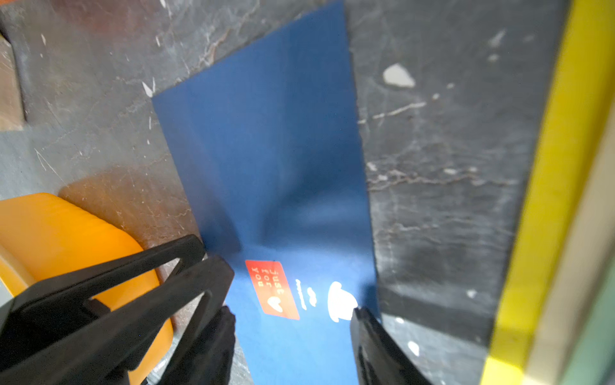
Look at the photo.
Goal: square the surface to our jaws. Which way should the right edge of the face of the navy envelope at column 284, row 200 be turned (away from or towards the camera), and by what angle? Turn it away from the camera by 26°.
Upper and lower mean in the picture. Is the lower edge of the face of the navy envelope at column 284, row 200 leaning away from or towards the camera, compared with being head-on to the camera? Away.
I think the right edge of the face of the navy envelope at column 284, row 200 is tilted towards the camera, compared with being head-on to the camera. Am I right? Yes.
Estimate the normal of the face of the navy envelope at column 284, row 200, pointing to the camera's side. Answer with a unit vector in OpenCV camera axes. x=-0.42, y=0.36, z=-0.84
